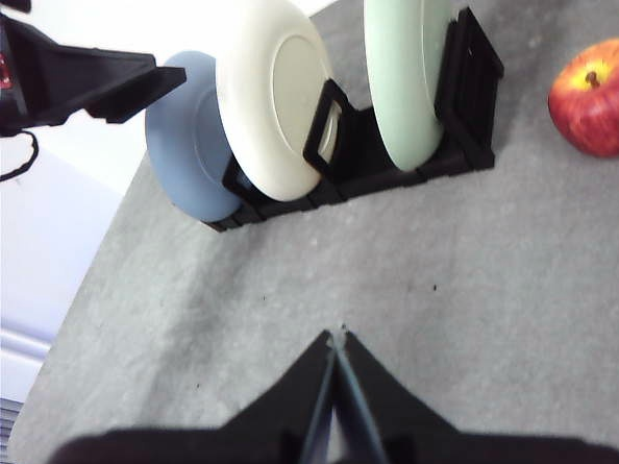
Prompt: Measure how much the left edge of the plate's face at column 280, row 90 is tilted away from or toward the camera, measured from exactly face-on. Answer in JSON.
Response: {"direction": "toward", "degrees": 54}

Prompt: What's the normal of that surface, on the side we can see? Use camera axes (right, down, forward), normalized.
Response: x=0.83, y=0.03, z=-0.55

